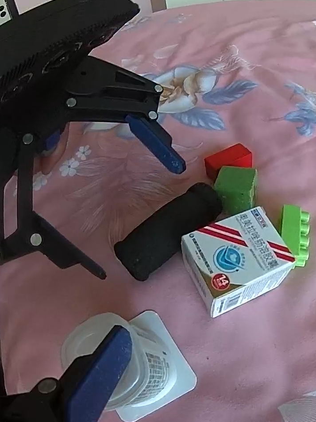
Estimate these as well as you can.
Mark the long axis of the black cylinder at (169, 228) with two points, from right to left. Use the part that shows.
(214, 190) and (125, 268)
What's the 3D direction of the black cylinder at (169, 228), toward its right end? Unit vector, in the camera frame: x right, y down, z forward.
(0.74, -0.60, 0.29)
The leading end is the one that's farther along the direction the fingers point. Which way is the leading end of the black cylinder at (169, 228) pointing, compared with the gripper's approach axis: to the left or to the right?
right
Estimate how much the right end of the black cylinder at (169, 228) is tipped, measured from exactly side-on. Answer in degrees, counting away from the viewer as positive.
17
